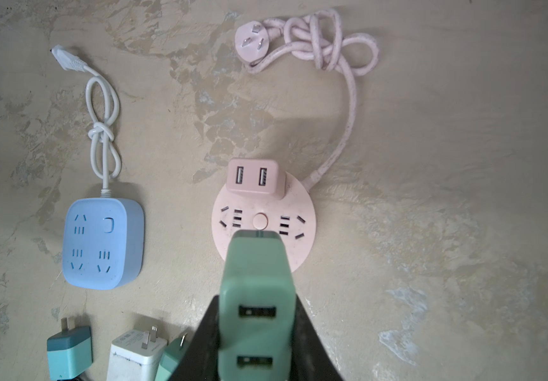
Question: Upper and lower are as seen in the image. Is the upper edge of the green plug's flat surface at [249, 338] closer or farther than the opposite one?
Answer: closer

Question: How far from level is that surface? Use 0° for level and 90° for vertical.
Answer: 22°

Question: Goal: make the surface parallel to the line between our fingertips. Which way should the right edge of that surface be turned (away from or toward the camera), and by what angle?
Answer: turn it away from the camera by 1°

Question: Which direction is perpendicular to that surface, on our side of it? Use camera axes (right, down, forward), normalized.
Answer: (0.09, 0.17, -0.98)

